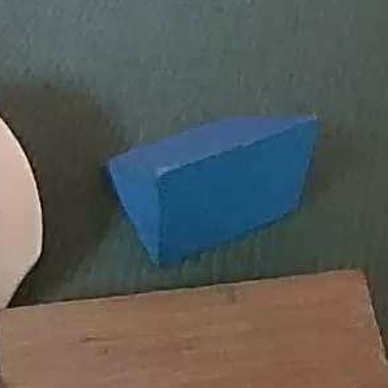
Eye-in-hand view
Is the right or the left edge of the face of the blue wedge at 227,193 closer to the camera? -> Left
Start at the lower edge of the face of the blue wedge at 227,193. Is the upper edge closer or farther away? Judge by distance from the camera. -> Closer
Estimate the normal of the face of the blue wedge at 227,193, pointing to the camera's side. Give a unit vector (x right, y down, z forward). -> (0.38, 0.70, -0.61)
